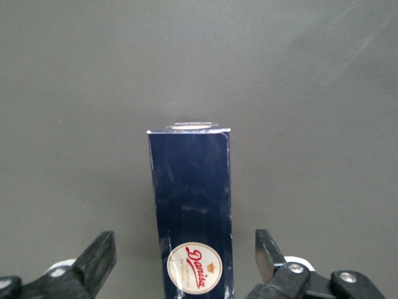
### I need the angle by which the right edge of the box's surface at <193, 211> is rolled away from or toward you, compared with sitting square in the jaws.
3 deg toward

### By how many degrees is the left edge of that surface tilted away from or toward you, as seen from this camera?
4 deg away

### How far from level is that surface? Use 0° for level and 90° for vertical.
2 deg

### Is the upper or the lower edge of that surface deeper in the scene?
lower

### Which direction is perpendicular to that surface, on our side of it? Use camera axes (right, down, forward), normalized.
x=-0.05, y=0.15, z=-0.99

